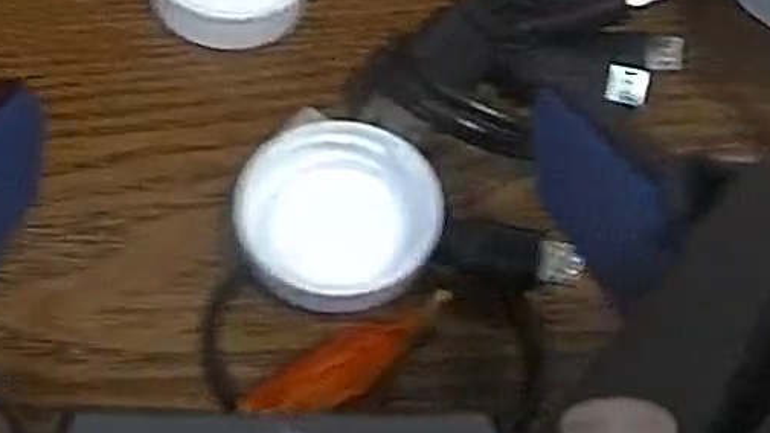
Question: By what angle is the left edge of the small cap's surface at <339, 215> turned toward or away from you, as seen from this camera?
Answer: 3° toward me.

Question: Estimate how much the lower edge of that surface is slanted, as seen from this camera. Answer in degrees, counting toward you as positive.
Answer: 30

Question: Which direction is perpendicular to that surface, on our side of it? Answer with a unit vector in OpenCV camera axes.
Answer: (0.07, -0.50, -0.86)

